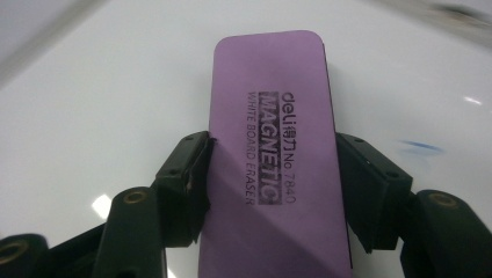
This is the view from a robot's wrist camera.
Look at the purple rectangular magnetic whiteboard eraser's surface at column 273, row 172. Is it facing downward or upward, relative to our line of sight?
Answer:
Up.
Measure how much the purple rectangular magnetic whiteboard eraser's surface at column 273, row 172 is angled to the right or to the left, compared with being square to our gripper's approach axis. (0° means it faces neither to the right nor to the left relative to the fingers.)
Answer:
9 degrees left.
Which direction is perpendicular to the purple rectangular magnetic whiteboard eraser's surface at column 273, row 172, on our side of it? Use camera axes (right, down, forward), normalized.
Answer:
[-0.12, -0.33, -0.94]
